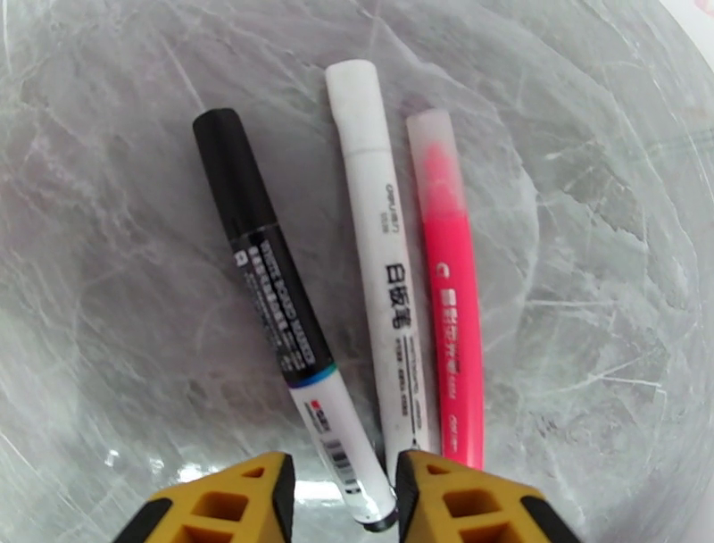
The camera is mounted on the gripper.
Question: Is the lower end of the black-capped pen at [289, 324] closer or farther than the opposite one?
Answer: Farther.

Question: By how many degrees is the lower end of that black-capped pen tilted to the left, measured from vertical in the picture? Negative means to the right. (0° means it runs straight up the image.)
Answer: -23

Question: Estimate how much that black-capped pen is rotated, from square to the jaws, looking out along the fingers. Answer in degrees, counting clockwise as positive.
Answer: -23

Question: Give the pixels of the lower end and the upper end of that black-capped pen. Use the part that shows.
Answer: [387, 529] and [209, 110]

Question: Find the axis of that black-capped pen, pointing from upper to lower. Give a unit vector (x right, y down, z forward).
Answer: (0.37, 0.93, 0.08)

